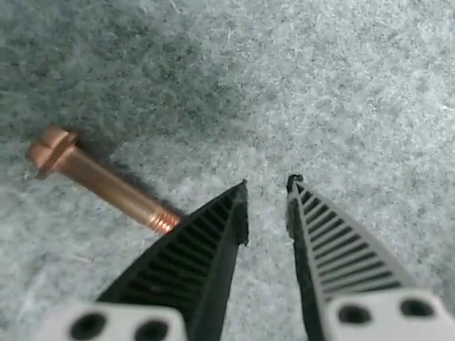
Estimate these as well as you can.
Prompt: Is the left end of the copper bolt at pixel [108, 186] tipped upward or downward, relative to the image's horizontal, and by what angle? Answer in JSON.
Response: {"direction": "up", "degrees": 34}

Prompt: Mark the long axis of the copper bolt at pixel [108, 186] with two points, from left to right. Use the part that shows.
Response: [36, 138] and [173, 229]

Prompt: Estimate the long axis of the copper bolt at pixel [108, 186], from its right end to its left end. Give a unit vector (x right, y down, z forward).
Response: [-0.78, -0.59, -0.20]

